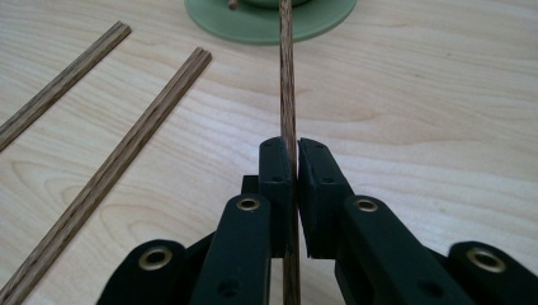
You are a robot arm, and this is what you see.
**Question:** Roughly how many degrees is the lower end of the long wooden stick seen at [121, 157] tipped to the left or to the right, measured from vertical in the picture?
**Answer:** left by 38 degrees

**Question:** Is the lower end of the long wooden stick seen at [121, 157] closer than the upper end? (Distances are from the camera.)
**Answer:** yes

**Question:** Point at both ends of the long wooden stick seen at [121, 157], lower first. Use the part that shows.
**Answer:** [4, 304] and [206, 50]

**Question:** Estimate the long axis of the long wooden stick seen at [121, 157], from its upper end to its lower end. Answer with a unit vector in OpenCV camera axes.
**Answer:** (-0.43, 0.81, -0.40)

